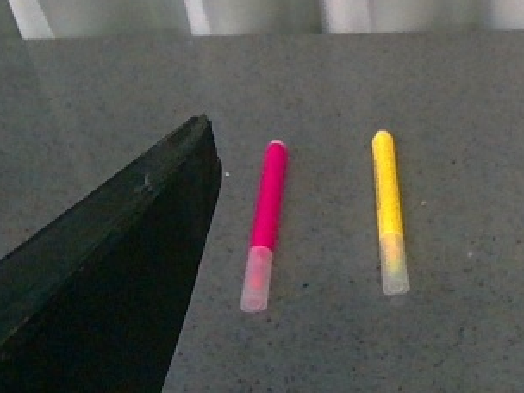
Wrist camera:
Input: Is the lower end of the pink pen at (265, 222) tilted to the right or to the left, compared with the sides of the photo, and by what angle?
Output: 9 degrees left
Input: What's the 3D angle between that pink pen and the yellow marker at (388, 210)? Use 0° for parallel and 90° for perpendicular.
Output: 4 degrees
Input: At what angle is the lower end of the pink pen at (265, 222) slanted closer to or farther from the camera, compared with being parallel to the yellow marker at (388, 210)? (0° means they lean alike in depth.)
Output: 1 degree farther
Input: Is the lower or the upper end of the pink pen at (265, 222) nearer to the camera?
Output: lower
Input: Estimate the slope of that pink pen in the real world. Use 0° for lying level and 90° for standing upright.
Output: 5 degrees
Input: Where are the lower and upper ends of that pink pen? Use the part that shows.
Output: (251, 311) and (278, 140)
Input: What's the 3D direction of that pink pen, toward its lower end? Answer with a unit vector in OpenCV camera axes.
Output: (-0.11, 0.77, -0.63)
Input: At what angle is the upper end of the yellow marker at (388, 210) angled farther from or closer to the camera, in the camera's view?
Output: 39 degrees farther
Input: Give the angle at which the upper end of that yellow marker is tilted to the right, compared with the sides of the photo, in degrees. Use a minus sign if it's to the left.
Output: -5
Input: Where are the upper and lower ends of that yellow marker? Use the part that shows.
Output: (381, 131) and (397, 294)
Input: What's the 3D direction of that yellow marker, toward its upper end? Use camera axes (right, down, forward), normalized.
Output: (0.05, -0.76, 0.65)
